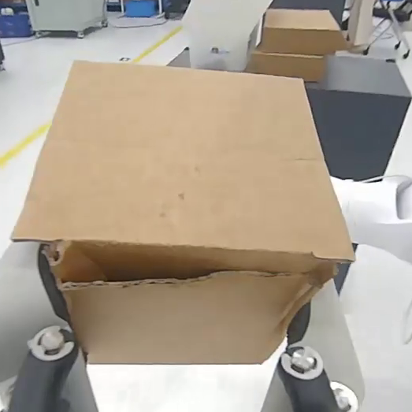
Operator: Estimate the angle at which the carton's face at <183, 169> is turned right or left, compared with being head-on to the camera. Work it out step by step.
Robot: Normal (right, down, forward): [0.12, -0.67, -0.73]
Result: 7 deg right
